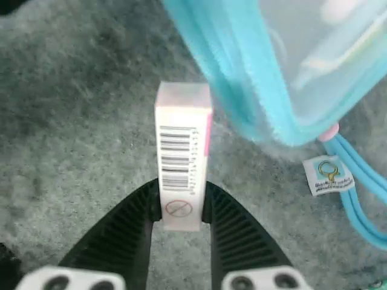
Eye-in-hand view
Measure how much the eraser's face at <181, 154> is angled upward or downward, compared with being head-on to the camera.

Downward by 37 deg.

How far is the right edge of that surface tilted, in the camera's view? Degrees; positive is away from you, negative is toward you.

-5

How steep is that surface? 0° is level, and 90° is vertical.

21 deg.

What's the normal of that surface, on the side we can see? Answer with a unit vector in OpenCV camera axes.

(-0.04, 0.58, -0.82)

